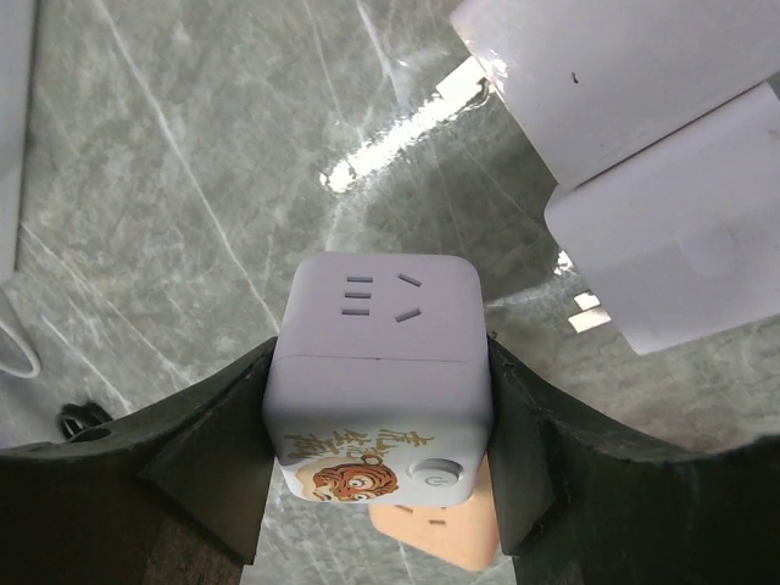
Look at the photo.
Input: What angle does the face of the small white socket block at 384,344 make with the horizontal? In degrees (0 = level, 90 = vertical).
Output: 80°
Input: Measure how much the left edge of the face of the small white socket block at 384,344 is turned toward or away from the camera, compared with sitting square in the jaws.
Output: 2° toward
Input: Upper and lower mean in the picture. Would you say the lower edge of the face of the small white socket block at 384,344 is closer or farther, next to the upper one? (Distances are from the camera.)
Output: closer
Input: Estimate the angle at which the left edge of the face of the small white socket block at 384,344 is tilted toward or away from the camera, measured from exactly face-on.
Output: 0°
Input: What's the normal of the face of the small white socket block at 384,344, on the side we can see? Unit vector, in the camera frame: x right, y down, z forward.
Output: [0.01, -0.68, -0.73]
